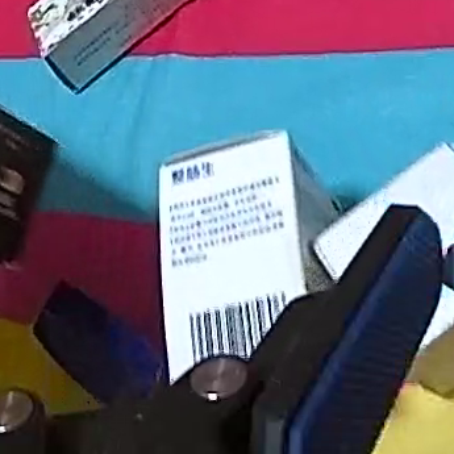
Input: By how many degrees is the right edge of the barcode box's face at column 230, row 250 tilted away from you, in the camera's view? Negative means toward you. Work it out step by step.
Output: Normal (right, down, forward): x=-0.46, y=-0.42, z=-0.78
Result: -30
